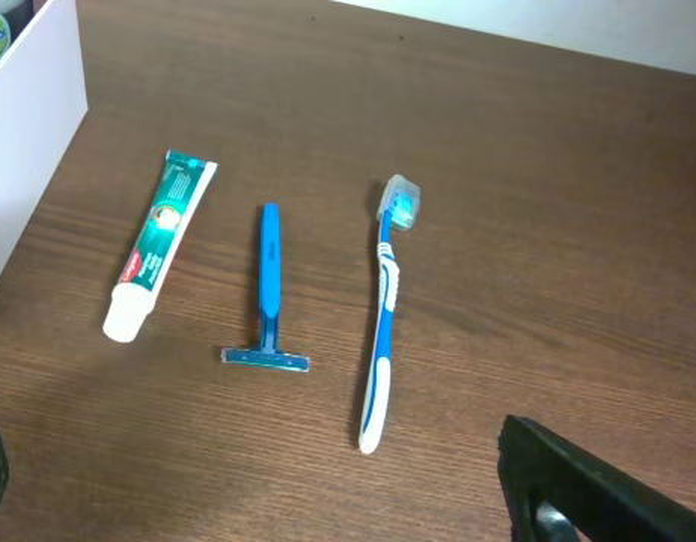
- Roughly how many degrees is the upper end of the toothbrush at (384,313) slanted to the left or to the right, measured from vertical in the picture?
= 5° right
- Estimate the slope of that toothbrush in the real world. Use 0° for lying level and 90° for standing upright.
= 1°
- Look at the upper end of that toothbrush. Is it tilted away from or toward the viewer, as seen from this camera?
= away
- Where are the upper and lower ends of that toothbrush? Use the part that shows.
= (397,175) and (371,455)
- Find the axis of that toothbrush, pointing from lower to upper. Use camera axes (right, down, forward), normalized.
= [0.12, -0.74, 0.66]
